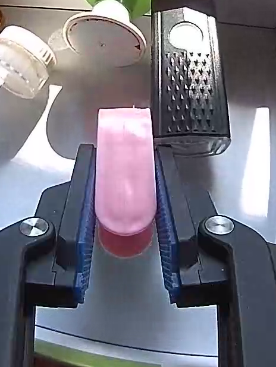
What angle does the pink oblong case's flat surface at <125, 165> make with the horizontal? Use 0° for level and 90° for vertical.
9 degrees

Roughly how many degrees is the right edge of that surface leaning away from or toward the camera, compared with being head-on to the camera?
5 degrees toward the camera

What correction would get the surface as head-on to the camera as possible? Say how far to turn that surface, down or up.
Turn it 29 degrees down

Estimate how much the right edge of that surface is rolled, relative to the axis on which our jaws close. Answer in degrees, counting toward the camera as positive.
5

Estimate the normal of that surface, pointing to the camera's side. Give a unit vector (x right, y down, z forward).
x=-0.04, y=-0.44, z=-0.90

